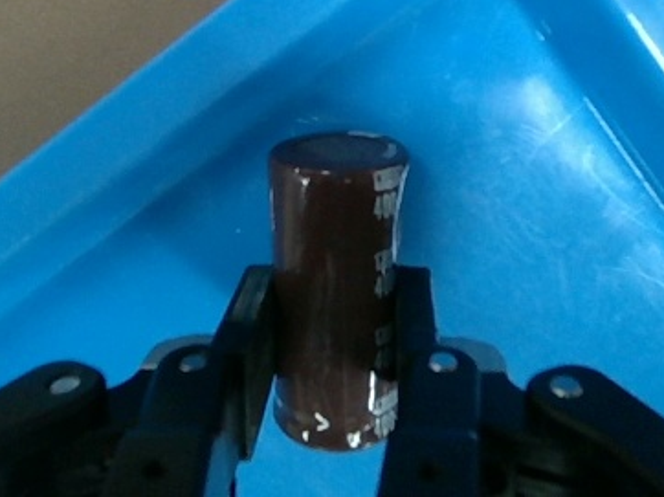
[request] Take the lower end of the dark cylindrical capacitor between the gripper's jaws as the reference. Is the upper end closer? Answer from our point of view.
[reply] Yes.
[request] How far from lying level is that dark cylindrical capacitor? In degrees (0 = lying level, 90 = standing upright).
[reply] 0 degrees.
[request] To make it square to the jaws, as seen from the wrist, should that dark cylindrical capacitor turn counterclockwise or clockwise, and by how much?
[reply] Turn it CCW by 3 degrees.
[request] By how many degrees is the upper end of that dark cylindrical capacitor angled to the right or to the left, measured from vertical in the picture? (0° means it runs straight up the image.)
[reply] Right by 1 degree.
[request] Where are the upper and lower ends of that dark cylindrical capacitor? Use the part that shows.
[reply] 338,132 and 331,450
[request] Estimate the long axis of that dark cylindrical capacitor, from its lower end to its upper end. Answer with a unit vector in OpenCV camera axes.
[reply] x=0.01, y=-0.92, z=-0.40
